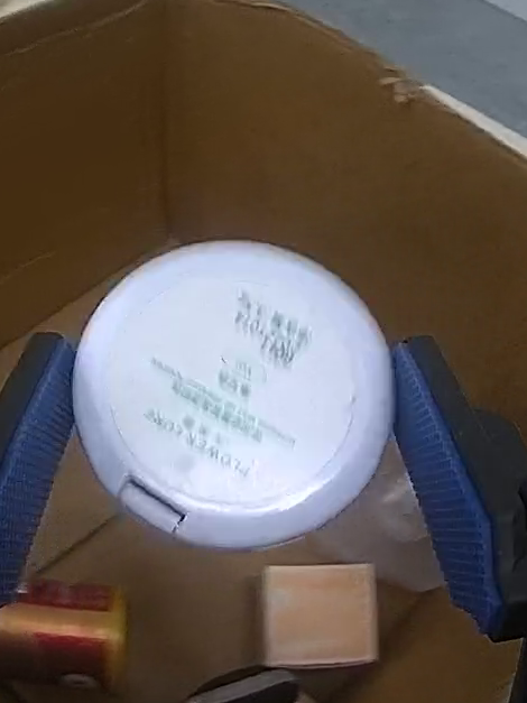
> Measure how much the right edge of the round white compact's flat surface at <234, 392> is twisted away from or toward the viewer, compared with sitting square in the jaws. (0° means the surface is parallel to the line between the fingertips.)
away from the viewer by 1°
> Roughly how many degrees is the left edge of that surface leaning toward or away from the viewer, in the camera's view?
toward the viewer by 2°
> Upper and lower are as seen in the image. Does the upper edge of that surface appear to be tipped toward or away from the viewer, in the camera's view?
away from the viewer
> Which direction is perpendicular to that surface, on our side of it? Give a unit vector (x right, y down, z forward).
x=0.08, y=-0.30, z=-0.95
